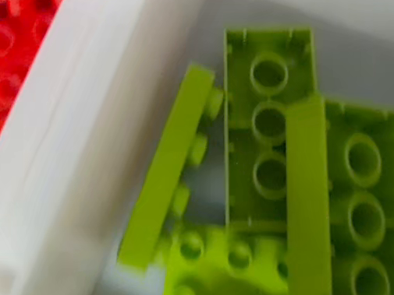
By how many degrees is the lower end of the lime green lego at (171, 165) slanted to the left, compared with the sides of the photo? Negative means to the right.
22
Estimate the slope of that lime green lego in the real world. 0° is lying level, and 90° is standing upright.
4 deg.
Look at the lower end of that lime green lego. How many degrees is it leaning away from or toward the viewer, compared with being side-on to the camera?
Toward the viewer by 8 deg.
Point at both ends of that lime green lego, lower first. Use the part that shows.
(129, 268) and (210, 69)
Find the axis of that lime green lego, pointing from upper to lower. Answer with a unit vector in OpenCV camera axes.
[-0.39, 0.90, -0.18]
